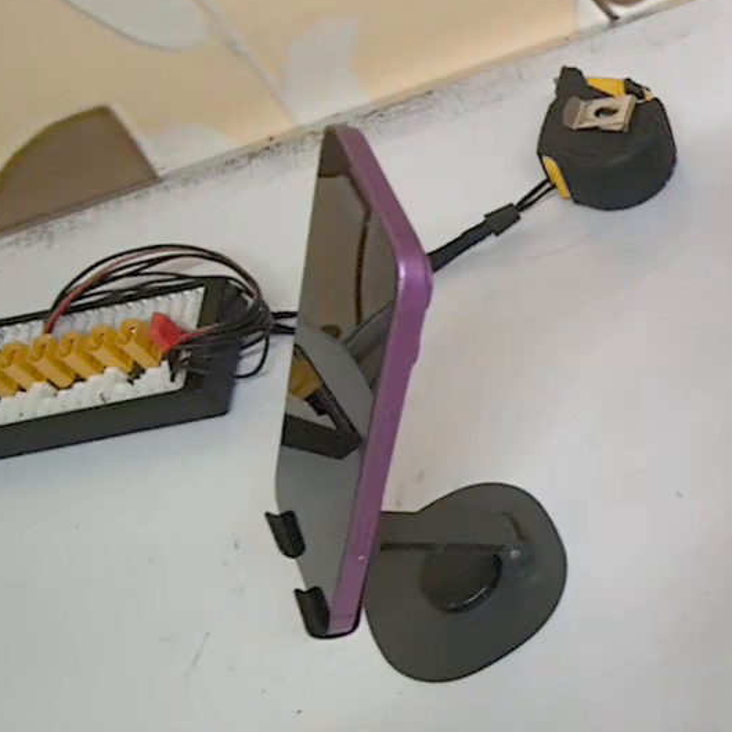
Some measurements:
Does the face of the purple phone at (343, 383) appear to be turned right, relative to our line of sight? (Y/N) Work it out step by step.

Normal (right, down, forward): (-0.95, 0.02, -0.30)
Result: N

